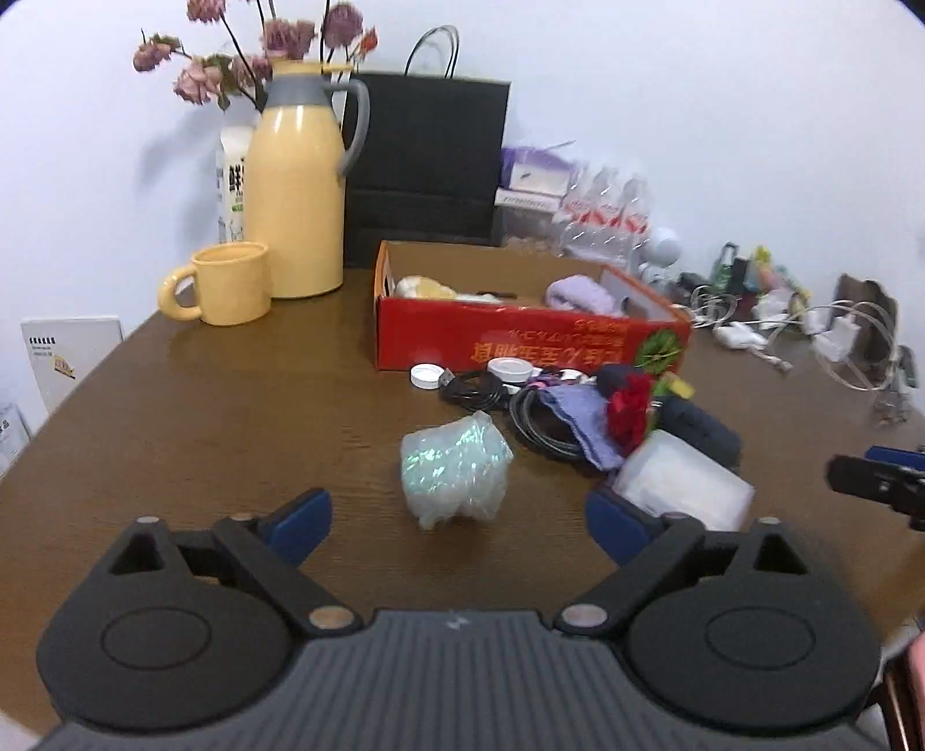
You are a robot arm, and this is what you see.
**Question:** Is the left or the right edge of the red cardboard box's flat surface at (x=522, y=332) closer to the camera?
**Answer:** left

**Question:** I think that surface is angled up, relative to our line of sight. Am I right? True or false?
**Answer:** false

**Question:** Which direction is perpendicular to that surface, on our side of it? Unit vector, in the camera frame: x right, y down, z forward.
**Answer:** x=0.13, y=0.52, z=-0.84

